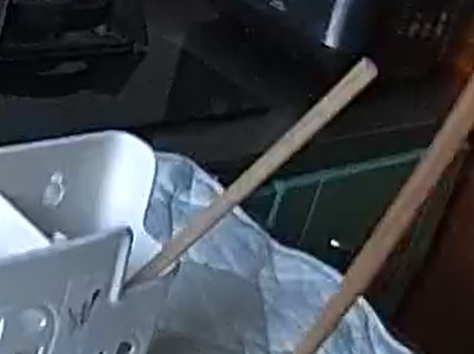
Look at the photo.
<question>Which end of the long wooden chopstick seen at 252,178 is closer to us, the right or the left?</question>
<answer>the right end</answer>
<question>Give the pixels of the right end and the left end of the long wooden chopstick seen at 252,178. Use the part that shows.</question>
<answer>374,63 and 127,290</answer>
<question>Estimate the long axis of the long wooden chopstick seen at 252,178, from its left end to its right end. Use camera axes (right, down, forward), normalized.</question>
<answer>[0.60, -0.55, -0.58]</answer>
